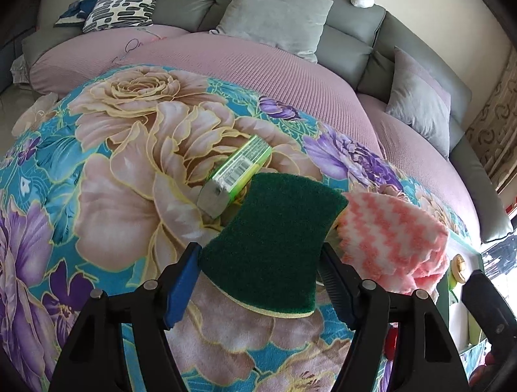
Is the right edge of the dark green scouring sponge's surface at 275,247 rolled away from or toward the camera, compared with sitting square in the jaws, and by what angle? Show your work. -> Normal (right, down, forward): [-0.10, -0.67, -0.74]
Line between the fingertips: [1.00, 0.01, 0.02]
Result: 7 degrees toward the camera.
